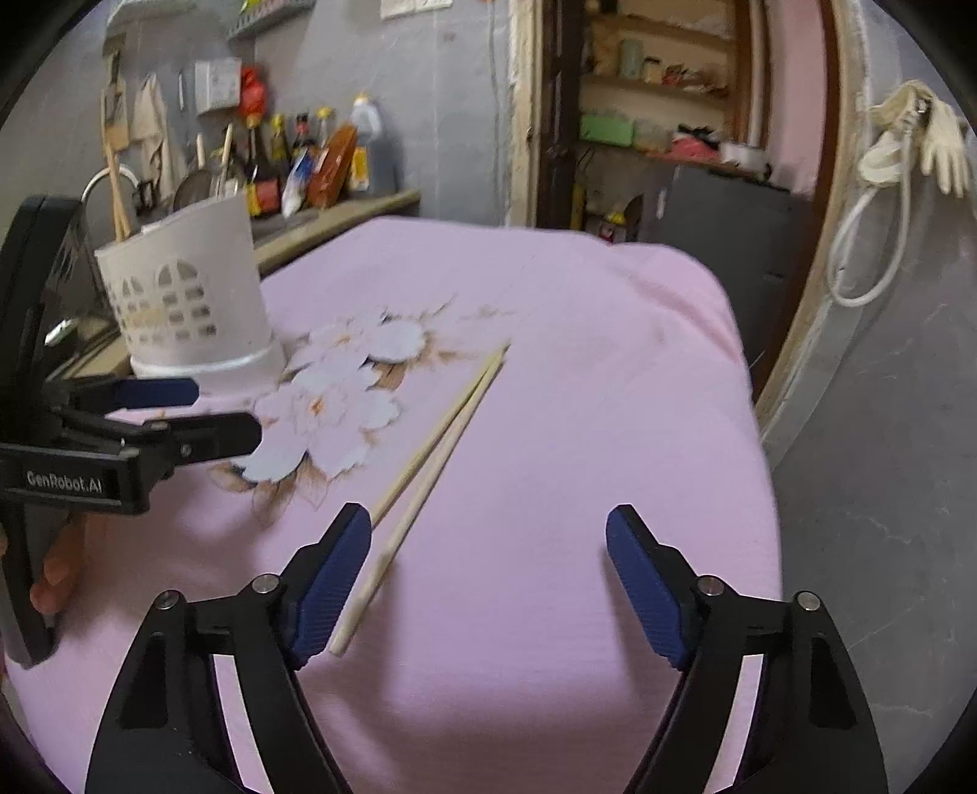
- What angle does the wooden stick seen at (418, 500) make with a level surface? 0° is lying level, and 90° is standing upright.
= 1°
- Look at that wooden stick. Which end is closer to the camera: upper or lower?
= Lower
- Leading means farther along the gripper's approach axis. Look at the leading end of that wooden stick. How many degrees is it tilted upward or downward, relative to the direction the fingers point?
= 27° up
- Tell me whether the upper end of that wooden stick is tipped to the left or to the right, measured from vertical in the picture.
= Right
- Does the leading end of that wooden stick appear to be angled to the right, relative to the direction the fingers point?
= Yes
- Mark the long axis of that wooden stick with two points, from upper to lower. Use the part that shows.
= (506, 344) and (332, 654)
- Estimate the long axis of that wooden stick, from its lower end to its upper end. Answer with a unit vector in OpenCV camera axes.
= (0.33, -0.61, 0.72)
